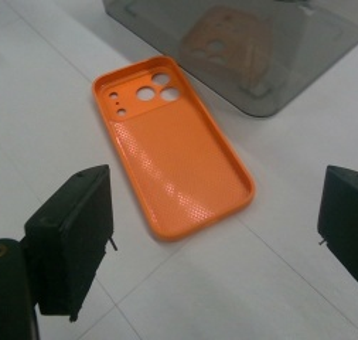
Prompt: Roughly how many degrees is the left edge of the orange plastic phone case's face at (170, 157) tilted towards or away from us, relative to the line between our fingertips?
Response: 3 deg away

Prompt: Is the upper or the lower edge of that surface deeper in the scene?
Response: upper

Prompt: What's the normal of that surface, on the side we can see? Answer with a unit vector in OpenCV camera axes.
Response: x=-0.06, y=-0.49, z=-0.87

